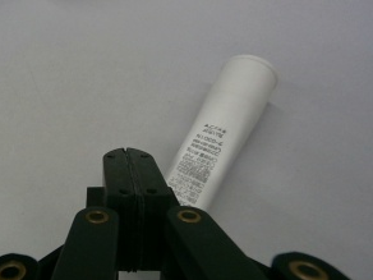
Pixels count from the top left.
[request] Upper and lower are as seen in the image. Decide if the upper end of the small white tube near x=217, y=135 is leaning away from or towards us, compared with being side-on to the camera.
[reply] away from us
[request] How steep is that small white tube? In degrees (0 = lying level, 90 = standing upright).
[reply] 2 deg
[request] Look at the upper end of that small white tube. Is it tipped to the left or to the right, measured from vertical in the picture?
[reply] to the right
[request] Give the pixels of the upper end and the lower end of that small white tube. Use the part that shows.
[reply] x=259, y=58 and x=180, y=203
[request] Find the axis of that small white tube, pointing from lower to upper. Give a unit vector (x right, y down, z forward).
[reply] x=0.43, y=-0.80, z=0.41
